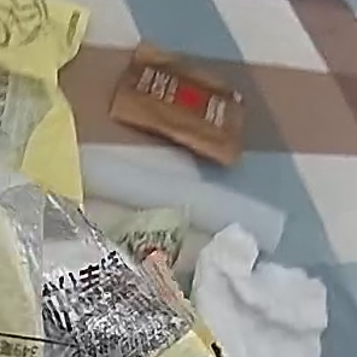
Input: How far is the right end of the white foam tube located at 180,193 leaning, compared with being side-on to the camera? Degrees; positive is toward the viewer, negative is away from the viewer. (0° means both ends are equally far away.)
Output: -17
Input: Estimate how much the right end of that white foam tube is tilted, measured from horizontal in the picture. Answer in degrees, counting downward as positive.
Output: 16
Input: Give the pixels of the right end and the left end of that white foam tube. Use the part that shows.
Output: 284,225 and 75,163
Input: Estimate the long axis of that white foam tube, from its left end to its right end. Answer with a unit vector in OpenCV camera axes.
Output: (0.92, 0.27, 0.28)
